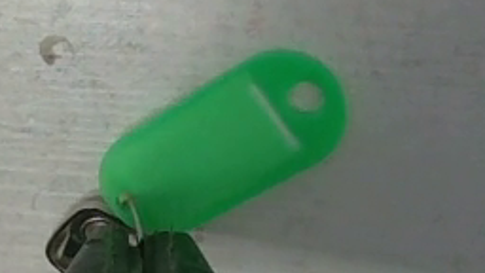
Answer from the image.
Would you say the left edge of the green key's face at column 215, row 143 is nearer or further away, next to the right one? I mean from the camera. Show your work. Normal (right, down, forward): x=-0.13, y=0.41, z=-0.90
Result: further away
